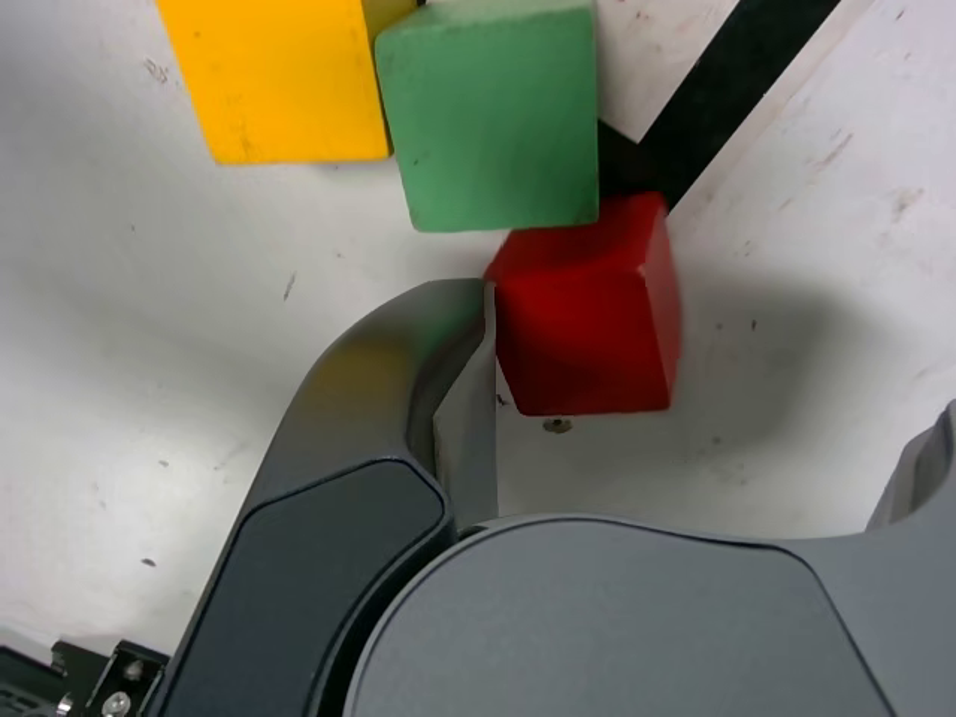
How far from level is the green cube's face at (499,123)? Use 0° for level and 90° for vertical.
2°

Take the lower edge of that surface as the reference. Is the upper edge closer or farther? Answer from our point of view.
Closer

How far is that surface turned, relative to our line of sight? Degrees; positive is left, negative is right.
5

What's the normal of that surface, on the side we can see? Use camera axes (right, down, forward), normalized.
[-0.12, 0.60, -0.79]

